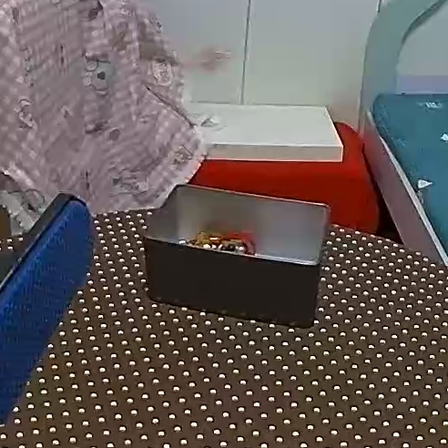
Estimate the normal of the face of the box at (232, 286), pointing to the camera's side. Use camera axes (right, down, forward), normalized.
[-0.24, 0.54, -0.81]
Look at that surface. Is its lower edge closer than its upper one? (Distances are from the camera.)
No
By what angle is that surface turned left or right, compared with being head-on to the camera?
17 degrees left
